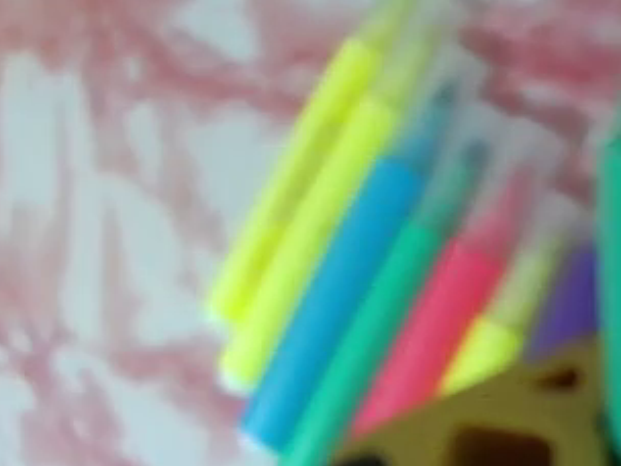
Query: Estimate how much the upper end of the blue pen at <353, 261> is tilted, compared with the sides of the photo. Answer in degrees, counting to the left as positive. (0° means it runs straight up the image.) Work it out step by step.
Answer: Ends: upper <459, 75>; lower <259, 443>
Result: -29
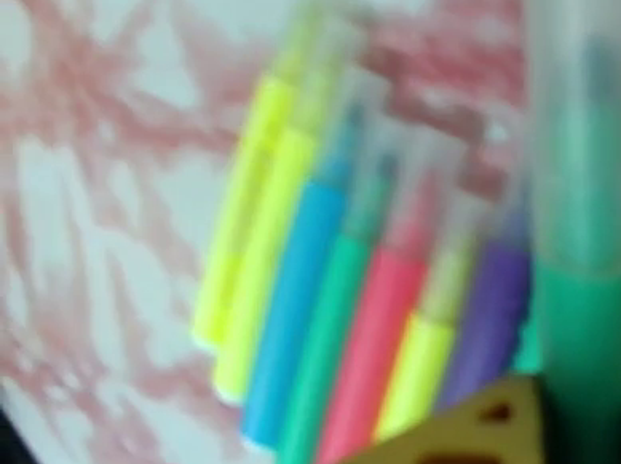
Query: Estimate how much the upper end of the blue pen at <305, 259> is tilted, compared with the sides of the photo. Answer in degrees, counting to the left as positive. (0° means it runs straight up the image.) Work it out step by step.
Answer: Ends: upper <370, 71>; lower <257, 445>
Result: -17
